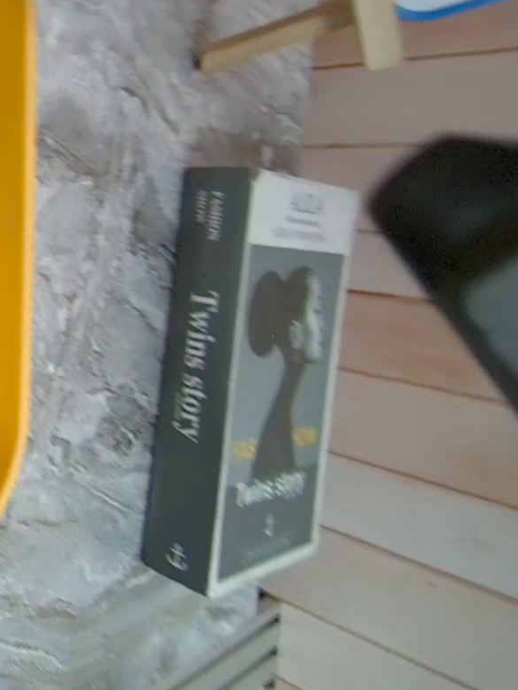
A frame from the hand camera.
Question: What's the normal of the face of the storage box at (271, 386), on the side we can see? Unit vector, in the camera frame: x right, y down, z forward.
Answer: x=0.92, y=0.18, z=-0.34

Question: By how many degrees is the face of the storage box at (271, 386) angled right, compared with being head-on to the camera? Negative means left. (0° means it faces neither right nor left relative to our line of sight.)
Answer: 71

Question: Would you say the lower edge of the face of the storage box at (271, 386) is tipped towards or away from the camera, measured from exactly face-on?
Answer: away

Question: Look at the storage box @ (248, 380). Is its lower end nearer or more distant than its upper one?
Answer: more distant

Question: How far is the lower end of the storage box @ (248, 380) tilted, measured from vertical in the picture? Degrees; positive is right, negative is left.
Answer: -7

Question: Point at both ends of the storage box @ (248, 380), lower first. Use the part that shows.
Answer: (221, 602) and (272, 169)

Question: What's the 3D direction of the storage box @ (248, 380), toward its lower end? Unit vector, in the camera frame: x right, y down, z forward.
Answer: x=-0.15, y=0.98, z=0.11

